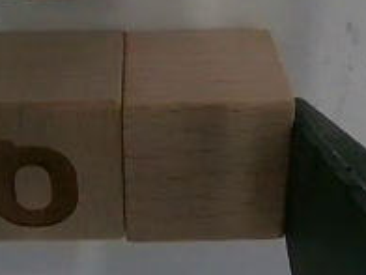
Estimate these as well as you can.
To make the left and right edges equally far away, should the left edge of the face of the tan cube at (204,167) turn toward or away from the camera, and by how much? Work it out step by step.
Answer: Normal (right, down, forward): x=0.06, y=0.54, z=-0.84
Result: Turn it away from the camera by 6 deg
